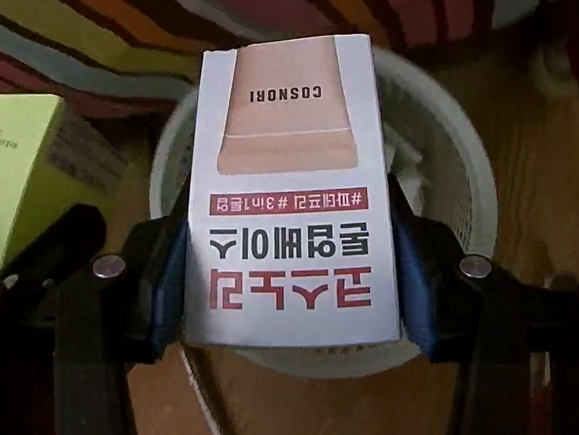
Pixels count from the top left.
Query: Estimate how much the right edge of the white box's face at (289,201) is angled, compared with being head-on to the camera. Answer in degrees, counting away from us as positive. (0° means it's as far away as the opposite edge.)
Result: -9
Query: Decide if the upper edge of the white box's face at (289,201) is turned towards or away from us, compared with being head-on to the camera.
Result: Away
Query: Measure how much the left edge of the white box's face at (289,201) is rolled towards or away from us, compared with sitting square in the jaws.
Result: Away by 9°
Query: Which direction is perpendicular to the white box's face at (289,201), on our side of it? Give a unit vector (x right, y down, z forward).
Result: [-0.15, -0.27, -0.95]
